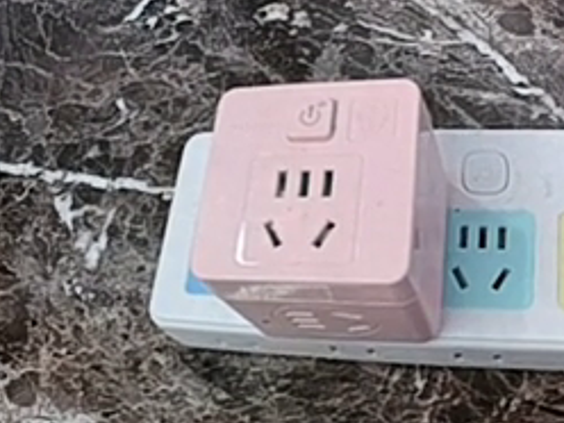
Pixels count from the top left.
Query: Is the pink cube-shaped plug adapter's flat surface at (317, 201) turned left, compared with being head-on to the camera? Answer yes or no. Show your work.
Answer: Normal (right, down, forward): [-0.30, -0.39, -0.87]
Result: yes
